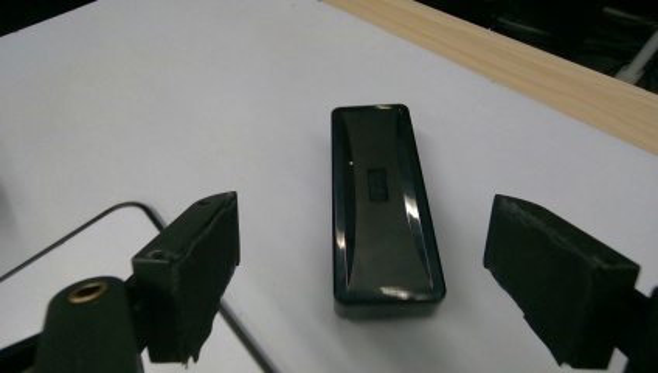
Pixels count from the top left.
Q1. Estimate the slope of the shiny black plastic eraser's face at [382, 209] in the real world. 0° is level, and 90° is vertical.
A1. 2 degrees

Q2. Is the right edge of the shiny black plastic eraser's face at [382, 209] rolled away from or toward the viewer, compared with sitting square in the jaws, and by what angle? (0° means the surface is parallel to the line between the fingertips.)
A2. 4 degrees toward

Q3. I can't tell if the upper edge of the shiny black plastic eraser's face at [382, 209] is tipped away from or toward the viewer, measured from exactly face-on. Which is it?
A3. away

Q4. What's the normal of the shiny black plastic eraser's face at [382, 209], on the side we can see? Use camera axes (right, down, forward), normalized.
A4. (-0.06, -0.55, -0.83)

